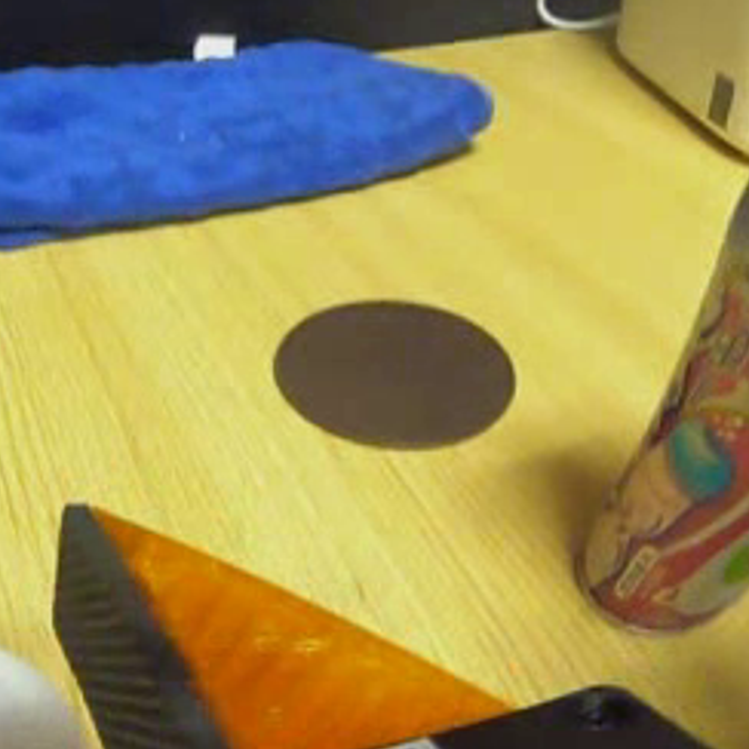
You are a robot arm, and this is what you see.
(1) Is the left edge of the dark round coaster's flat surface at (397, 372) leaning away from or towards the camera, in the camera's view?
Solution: Towards.
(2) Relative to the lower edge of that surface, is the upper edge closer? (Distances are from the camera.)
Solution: No.
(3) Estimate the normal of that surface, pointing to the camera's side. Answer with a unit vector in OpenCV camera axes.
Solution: x=0.13, y=-0.77, z=-0.63
